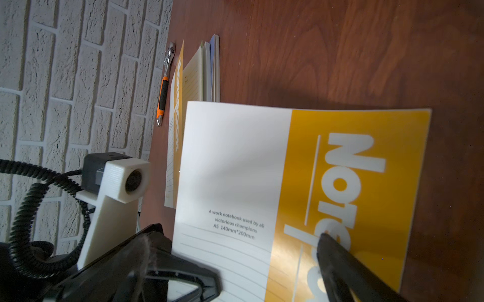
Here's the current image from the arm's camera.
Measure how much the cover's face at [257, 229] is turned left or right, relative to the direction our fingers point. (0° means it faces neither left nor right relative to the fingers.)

left by 24°

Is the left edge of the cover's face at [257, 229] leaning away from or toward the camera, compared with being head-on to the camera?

away

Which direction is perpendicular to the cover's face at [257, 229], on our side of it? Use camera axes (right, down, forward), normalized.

(-0.33, 0.05, -0.94)

